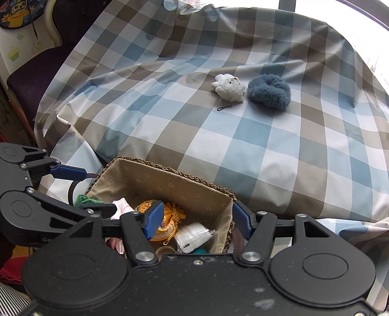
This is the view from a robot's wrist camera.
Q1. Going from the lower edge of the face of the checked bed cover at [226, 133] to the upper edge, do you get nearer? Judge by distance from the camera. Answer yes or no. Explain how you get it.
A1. Normal (right, down, forward): x=-0.07, y=-0.56, z=-0.82
Result: no

